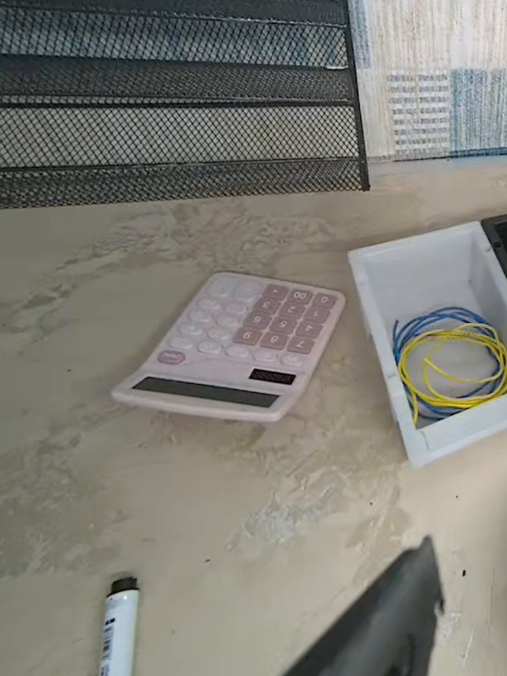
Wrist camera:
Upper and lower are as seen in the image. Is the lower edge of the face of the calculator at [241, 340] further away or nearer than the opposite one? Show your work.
Normal (right, down, forward): (-0.17, -0.65, -0.74)
Result: Nearer.
